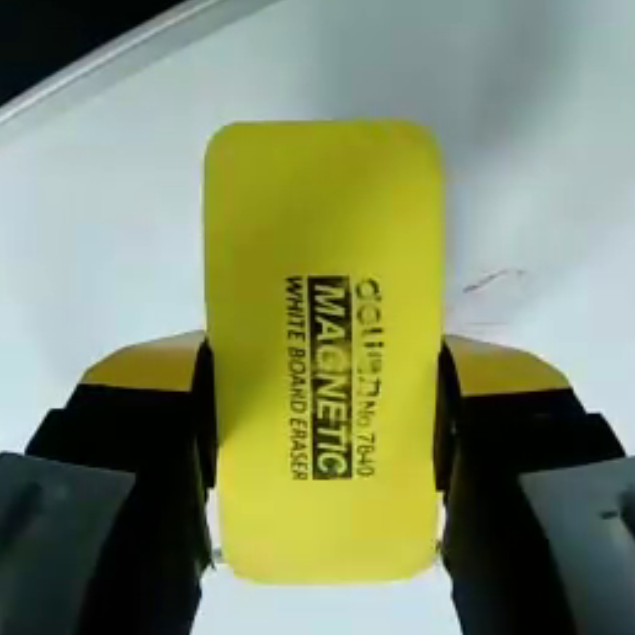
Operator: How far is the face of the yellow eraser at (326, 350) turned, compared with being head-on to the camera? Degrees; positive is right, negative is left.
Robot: 1
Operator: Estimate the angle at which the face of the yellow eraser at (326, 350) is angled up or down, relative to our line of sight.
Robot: 13 deg down.
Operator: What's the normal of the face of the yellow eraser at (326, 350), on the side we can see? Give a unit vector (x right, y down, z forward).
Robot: [0.00, 0.16, -0.99]
